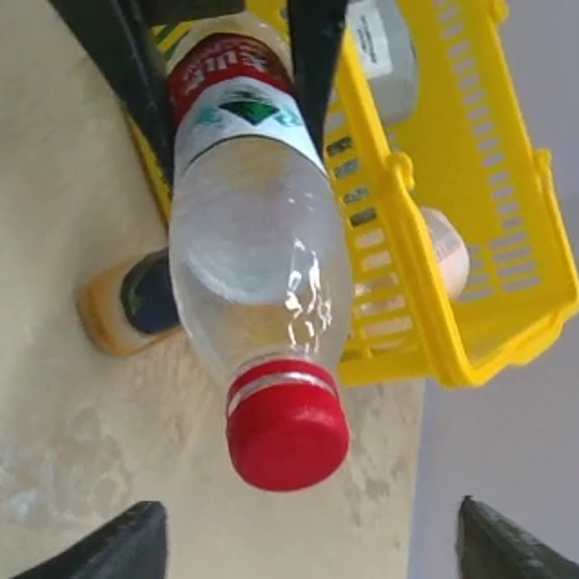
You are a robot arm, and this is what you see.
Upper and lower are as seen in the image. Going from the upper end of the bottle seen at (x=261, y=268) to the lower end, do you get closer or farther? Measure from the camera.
Closer
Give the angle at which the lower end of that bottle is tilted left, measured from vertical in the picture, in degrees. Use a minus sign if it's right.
-11
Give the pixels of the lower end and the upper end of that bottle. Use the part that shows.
(x=303, y=487) and (x=213, y=18)
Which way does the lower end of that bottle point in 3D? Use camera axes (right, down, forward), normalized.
x=0.16, y=0.76, z=-0.63
